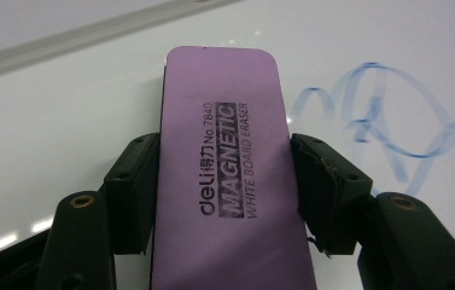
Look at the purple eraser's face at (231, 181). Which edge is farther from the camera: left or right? Right
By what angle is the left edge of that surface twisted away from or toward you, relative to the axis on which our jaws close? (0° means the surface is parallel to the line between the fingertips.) 4° toward
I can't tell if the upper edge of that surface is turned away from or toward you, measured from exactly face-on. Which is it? Away
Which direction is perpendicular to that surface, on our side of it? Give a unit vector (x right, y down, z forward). (0.16, -0.42, -0.89)
